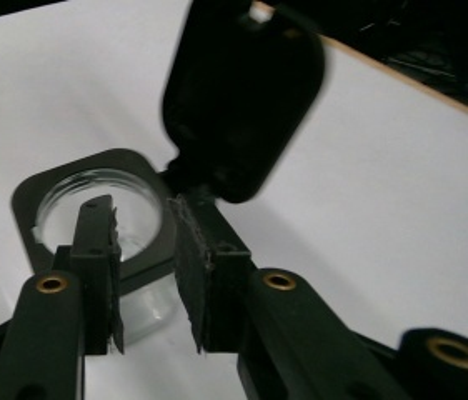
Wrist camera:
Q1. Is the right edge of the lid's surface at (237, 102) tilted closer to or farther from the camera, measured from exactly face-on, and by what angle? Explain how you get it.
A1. Normal (right, down, forward): [-0.66, 0.20, -0.72]
Result: 41 degrees closer.

